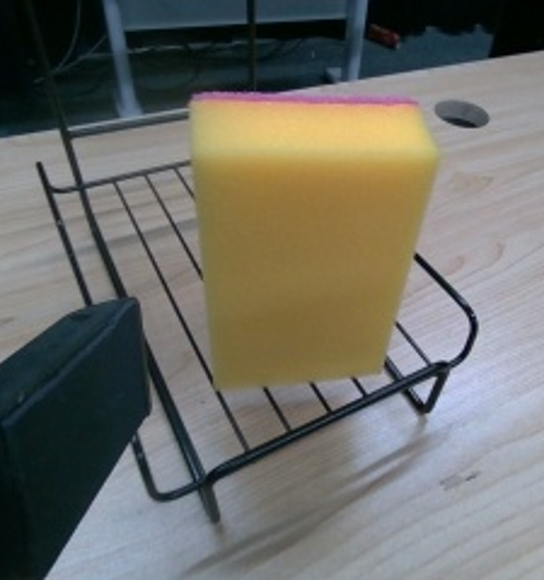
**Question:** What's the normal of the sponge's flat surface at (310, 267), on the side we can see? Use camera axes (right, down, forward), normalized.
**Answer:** x=0.10, y=0.70, z=-0.71

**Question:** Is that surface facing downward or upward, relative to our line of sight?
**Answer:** Downward.

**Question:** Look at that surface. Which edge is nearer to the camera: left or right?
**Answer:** The left edge.

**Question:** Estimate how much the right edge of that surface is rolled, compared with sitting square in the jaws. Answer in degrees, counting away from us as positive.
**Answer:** 10

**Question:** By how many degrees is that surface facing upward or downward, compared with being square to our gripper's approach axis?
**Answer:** 28 degrees downward.

